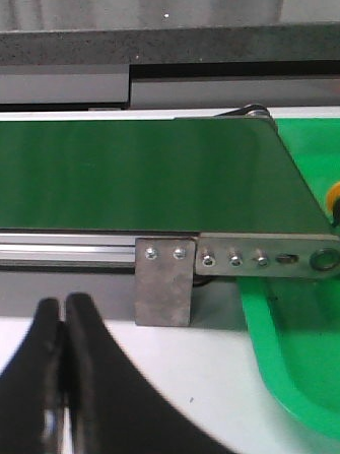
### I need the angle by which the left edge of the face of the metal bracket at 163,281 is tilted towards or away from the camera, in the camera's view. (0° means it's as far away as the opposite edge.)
3 deg towards

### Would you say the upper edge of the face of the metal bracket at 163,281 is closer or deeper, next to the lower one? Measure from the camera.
closer

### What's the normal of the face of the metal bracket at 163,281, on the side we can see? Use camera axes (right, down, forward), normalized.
[0.06, 0.57, -0.82]

